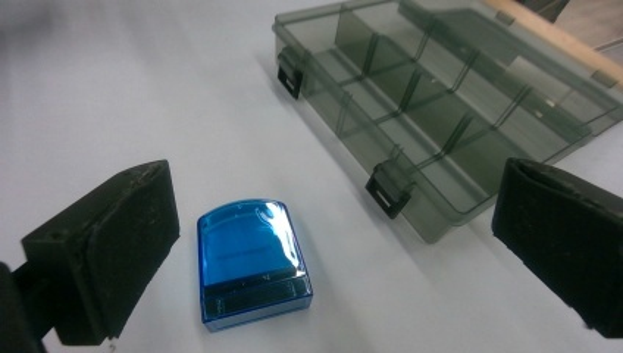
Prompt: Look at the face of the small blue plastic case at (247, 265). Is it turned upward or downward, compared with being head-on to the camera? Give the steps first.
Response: Normal (right, down, forward): x=0.09, y=-0.60, z=-0.80
Result: up

